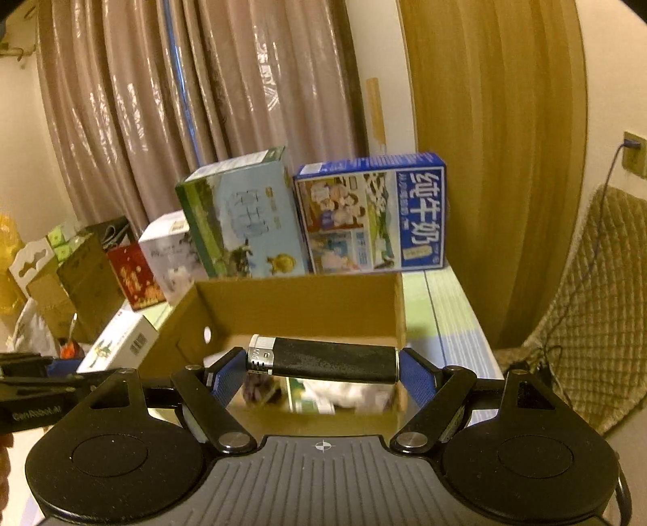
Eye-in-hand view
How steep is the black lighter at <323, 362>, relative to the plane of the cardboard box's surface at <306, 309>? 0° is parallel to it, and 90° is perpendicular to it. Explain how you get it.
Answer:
Ends: left <246, 353>; right <400, 367>
Axis, right to left (right, down, forward): [-1.00, -0.08, 0.05]
Other normal: [-0.16, 0.56, -0.81]
Result: 4 degrees.
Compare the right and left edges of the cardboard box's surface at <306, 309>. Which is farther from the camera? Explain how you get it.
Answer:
Normal (right, down, forward): [-0.16, 0.56, -0.81]
Result: Left.
